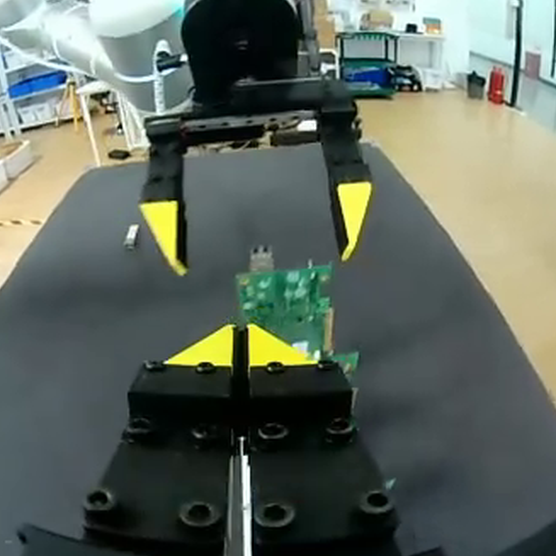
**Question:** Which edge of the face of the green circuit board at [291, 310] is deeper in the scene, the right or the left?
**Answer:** right

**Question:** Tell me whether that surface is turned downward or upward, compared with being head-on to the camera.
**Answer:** down

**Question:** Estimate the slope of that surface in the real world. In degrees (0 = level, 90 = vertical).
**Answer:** 87 degrees

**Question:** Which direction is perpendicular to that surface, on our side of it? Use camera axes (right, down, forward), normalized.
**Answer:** x=0.11, y=0.64, z=-0.76

